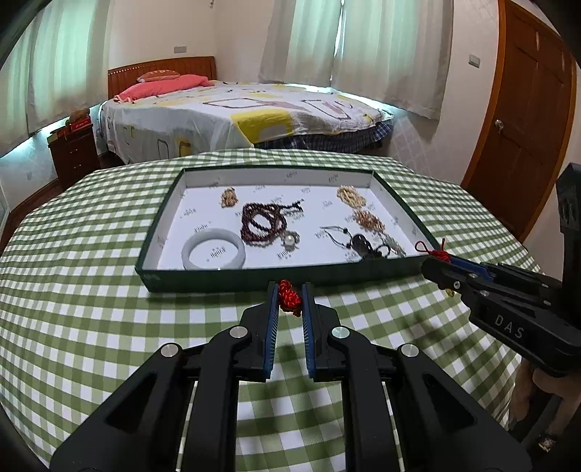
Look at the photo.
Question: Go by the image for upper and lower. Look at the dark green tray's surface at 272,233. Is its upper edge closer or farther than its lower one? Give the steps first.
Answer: Normal (right, down, forward): x=0.10, y=-0.74, z=-0.66
Result: farther

